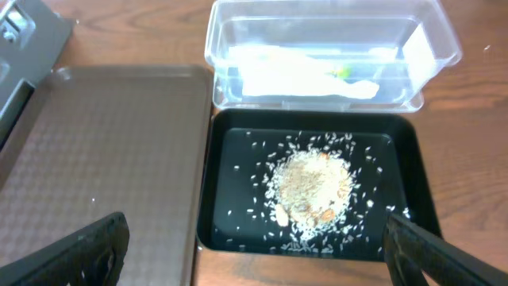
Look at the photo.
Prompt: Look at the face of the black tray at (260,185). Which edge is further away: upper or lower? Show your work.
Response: Normal (right, down, forward): x=-0.03, y=-0.45, z=-0.89
Result: Upper

